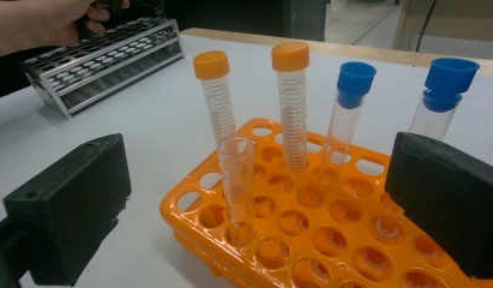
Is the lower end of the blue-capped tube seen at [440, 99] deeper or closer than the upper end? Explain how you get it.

Ends: lower [424, 136]; upper [458, 58]
Axis, upper to lower (right, down, forward): x=0.11, y=0.75, z=0.66
Result: Deeper

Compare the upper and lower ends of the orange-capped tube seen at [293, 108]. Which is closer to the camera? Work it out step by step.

Ends: upper [289, 42]; lower [297, 171]
Axis, lower to upper (right, down, forward): x=-0.16, y=-0.81, z=-0.57
Result: Upper

